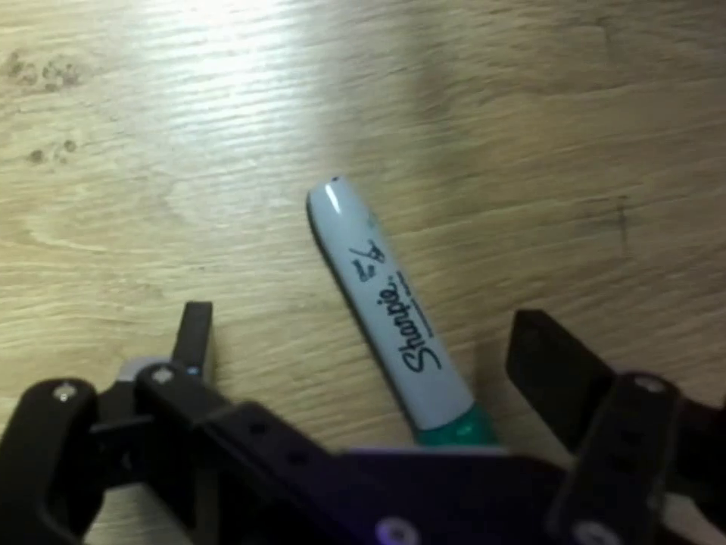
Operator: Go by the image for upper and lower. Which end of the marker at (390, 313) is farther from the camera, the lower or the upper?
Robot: Lower.
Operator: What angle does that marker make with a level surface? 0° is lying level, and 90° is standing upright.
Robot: 4 degrees.
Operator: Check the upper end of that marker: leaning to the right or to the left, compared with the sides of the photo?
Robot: Left.
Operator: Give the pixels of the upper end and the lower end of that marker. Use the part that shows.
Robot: (318, 184) and (468, 456)
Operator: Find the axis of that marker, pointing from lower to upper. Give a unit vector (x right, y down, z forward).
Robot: (-0.47, -0.88, -0.07)
